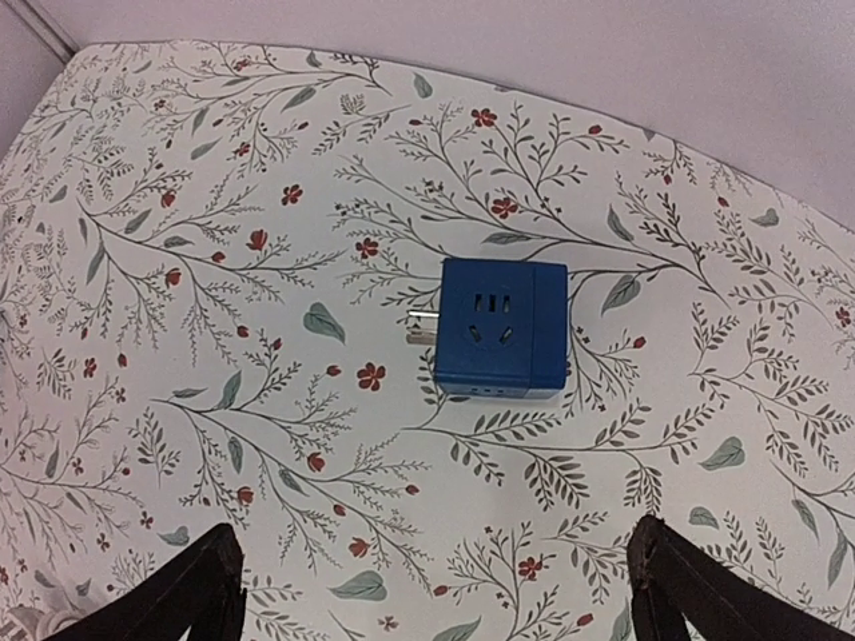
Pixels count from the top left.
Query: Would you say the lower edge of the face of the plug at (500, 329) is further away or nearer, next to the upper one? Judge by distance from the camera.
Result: nearer
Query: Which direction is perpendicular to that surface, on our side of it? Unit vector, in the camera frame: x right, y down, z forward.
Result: [-0.15, -0.23, -0.96]
